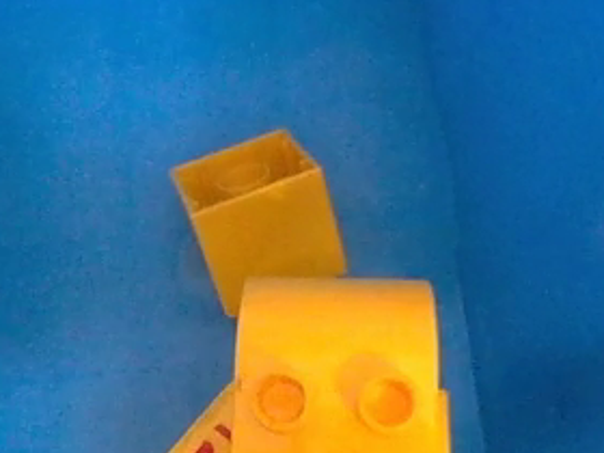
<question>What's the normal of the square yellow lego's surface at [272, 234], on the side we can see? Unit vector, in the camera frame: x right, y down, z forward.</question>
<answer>[0.28, 0.36, -0.89]</answer>
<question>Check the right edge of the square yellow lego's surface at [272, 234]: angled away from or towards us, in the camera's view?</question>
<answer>Away</answer>
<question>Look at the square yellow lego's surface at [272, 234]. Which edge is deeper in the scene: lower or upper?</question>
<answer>Lower</answer>
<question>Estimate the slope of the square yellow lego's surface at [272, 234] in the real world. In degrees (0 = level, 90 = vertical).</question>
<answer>40 deg</answer>
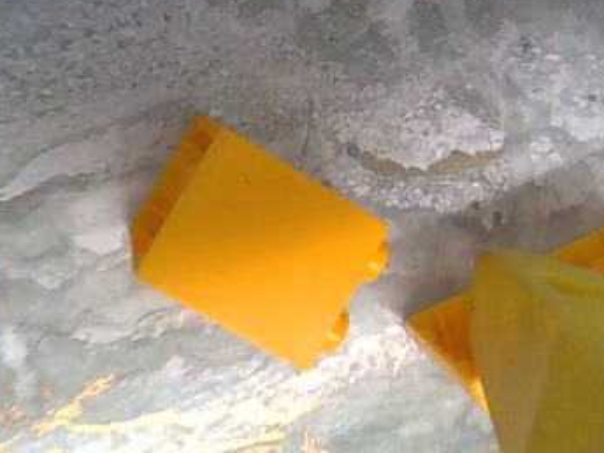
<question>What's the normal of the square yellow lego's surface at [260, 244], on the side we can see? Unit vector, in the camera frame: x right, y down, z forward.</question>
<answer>[0.27, 0.26, -0.93]</answer>
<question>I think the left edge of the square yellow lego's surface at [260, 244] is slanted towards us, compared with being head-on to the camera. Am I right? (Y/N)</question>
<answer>Y</answer>
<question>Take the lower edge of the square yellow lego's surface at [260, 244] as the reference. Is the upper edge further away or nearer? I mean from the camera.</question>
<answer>Nearer</answer>
